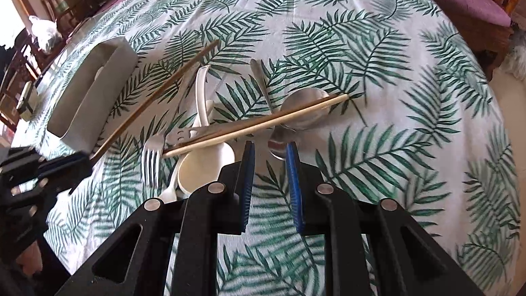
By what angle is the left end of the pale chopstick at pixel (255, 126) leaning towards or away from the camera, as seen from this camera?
Away by 6°.
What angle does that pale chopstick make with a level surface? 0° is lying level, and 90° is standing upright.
0°.
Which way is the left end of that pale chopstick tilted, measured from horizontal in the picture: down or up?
Down.
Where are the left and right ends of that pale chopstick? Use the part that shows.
(161, 154) and (347, 94)
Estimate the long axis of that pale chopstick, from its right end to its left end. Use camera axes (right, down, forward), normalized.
[-0.95, 0.30, 0.08]
